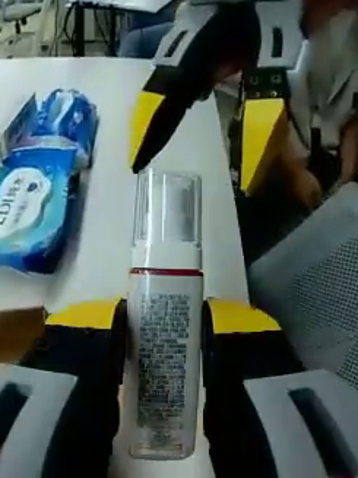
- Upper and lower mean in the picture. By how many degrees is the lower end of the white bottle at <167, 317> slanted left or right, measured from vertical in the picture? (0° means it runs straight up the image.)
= Left by 1°.
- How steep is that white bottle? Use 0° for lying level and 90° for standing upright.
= 20°.
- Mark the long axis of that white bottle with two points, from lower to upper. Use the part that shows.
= <165, 460> and <169, 169>
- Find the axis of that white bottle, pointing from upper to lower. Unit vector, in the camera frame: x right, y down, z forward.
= (0.00, 0.98, -0.22)
